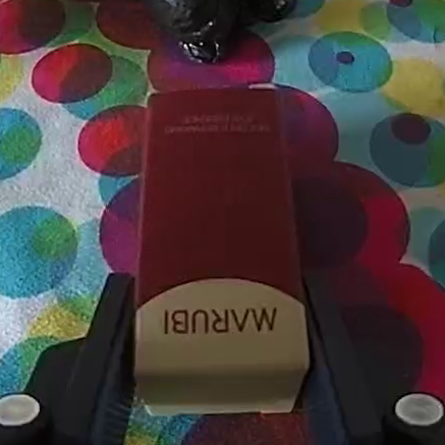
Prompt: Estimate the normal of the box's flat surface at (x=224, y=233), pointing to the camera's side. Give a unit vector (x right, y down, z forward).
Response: x=0.02, y=-0.52, z=-0.85

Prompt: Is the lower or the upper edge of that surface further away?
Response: the upper edge

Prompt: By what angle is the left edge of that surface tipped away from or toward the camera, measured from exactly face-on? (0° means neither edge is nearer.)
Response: toward the camera by 1 degree

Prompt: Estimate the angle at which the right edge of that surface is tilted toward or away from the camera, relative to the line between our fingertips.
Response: 0 degrees

